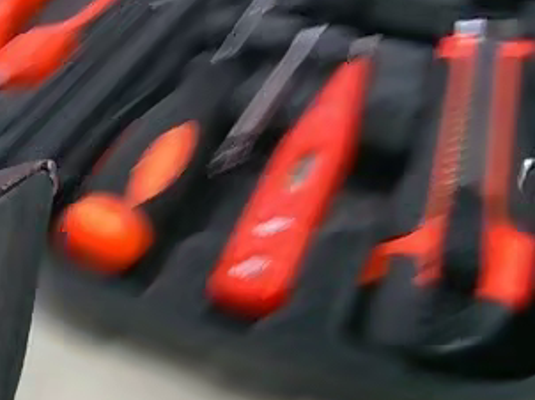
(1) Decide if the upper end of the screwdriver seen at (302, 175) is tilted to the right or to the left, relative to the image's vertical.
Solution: Right.
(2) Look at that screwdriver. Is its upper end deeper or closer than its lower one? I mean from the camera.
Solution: Deeper.
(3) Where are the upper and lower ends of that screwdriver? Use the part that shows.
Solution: (374, 35) and (230, 314)
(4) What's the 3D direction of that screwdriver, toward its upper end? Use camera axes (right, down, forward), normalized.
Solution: x=0.35, y=-0.63, z=0.69
